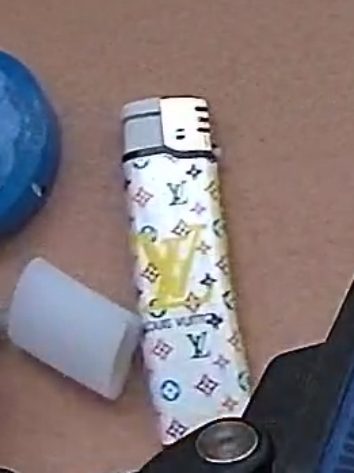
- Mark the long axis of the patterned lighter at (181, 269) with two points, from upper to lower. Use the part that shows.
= (165, 97) and (209, 439)
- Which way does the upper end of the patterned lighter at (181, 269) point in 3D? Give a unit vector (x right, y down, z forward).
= (-0.10, -0.95, 0.30)
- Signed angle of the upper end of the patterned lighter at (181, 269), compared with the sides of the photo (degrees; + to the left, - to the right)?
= 7
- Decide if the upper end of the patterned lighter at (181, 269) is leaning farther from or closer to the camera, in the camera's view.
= Farther
